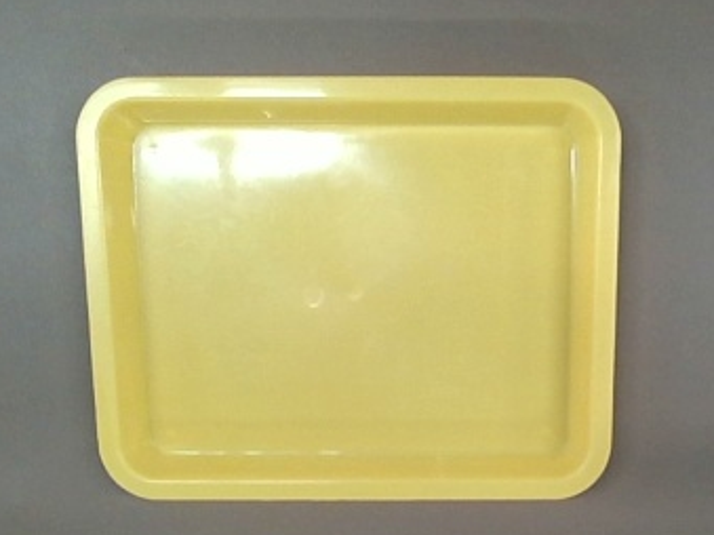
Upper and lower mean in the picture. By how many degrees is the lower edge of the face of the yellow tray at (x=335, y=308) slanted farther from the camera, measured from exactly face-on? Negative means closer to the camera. 4
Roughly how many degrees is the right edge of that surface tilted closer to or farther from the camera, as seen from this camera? Closer to the camera by 8 degrees
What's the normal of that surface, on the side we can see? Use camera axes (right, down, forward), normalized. [-0.11, 0.02, -0.99]
